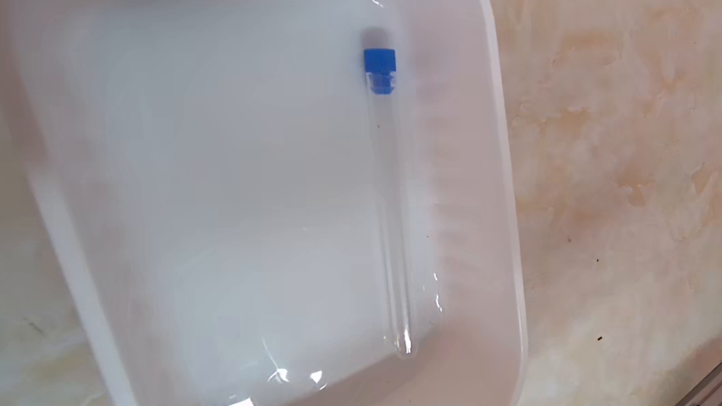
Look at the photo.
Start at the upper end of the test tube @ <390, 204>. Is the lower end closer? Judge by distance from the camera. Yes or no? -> No
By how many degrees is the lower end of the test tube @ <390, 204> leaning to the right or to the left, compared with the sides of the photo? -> 5° right
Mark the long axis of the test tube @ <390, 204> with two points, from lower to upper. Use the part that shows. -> <404, 356> and <376, 47>
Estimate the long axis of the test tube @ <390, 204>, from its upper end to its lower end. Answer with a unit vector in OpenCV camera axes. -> [0.10, 0.98, 0.19]
